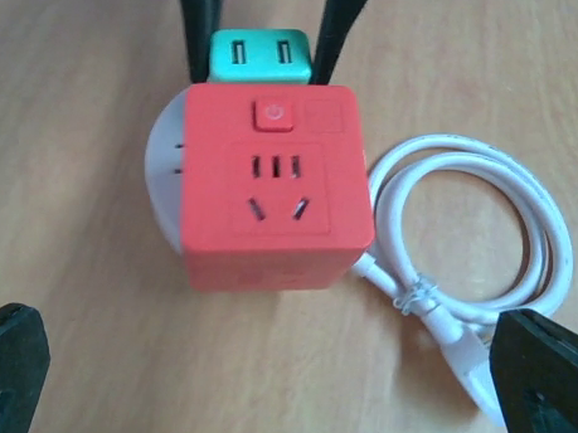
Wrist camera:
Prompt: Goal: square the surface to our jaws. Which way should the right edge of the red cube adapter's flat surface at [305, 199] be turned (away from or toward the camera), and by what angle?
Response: turn it toward the camera by 6°

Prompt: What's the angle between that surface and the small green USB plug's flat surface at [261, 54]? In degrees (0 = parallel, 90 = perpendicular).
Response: 3°

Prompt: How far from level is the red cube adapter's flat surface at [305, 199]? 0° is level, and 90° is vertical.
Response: 2°

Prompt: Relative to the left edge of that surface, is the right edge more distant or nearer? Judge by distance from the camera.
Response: more distant

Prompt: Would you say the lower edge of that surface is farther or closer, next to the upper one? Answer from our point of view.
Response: closer

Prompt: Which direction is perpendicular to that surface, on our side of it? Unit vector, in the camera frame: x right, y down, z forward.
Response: x=0.15, y=-0.32, z=-0.94

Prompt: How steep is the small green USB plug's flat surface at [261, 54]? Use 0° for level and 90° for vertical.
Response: 1°

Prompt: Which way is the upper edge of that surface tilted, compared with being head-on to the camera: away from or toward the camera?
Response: away

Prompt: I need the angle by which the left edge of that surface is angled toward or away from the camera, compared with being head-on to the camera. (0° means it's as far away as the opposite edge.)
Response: toward by 7°

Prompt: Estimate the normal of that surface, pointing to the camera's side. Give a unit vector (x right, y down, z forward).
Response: x=0.14, y=-0.37, z=-0.92

